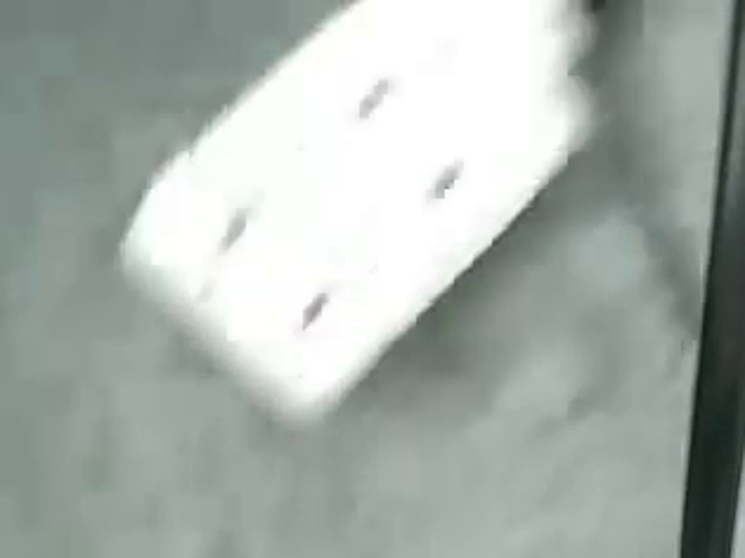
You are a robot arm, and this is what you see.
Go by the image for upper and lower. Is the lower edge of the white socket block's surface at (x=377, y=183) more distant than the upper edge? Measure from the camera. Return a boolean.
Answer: false
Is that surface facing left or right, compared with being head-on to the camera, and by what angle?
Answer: 3° right
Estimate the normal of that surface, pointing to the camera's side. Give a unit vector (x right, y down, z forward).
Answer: [0.05, -0.09, -1.00]
